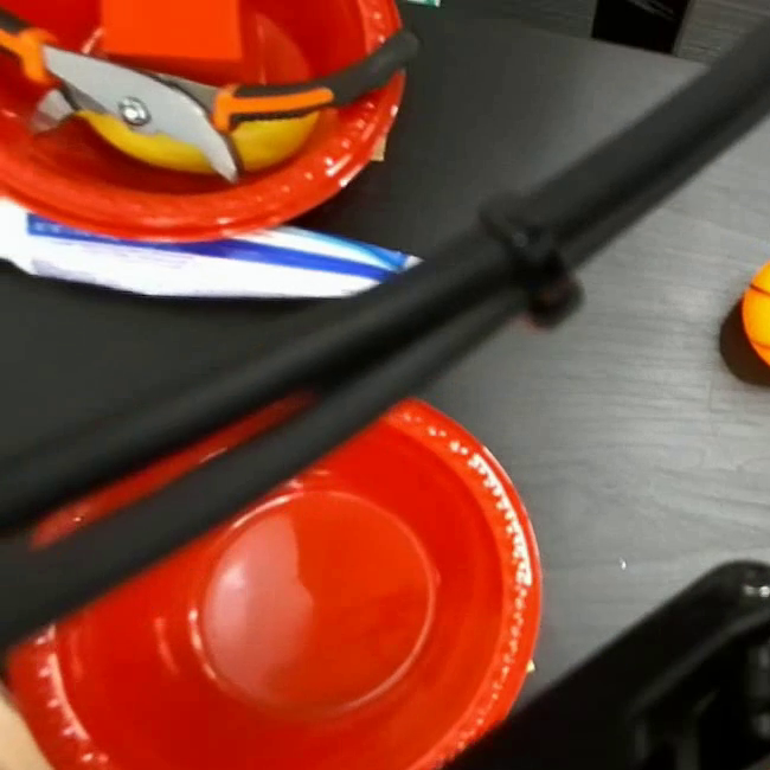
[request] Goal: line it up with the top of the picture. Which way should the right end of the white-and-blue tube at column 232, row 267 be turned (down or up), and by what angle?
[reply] turn it up by 1 degree
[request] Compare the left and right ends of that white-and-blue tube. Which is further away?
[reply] left
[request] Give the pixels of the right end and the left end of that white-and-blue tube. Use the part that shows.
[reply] column 419, row 271 and column 0, row 262
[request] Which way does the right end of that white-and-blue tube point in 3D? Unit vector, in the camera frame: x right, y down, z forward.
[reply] [0.98, -0.02, -0.19]
